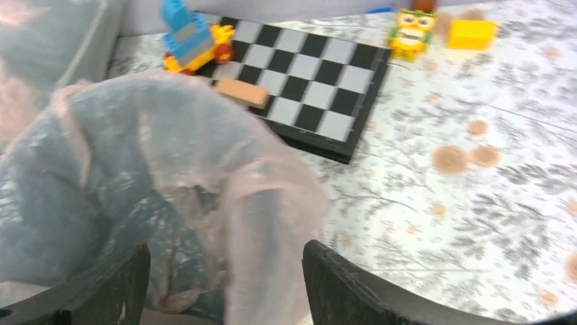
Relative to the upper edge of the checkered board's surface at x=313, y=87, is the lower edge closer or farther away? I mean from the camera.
closer

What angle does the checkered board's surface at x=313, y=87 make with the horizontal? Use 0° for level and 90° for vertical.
0°

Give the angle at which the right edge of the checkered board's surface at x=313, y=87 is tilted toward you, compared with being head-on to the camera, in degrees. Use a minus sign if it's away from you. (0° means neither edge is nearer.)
4

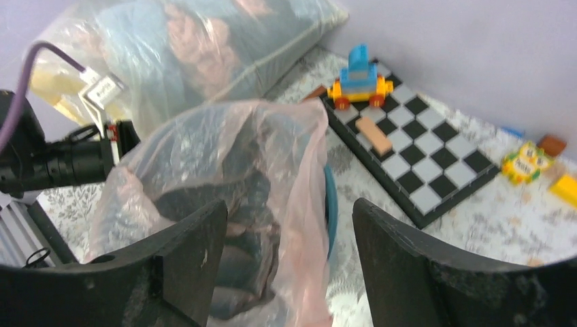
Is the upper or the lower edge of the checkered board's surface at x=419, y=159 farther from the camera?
the upper edge

